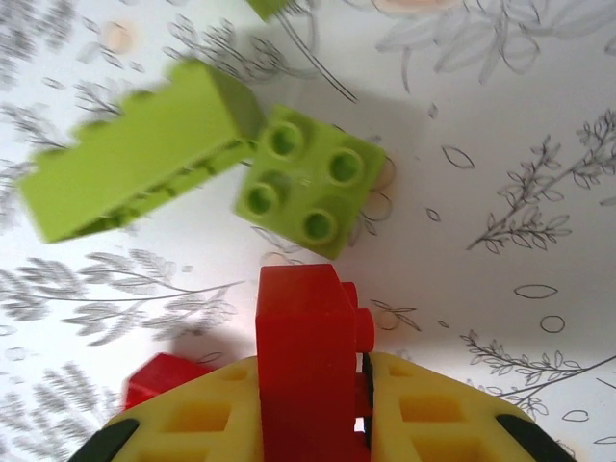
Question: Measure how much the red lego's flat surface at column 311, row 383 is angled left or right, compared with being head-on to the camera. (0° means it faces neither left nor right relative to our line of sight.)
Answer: Right by 4°

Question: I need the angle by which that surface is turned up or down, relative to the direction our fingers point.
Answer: Up by 11°

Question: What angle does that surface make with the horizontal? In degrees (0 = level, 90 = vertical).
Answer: 15°

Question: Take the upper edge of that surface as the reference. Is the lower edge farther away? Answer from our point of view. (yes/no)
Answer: Yes

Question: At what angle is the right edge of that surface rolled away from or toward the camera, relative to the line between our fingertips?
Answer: Away by 3°

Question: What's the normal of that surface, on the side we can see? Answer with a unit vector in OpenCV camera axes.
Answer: (0.05, 0.23, -0.97)

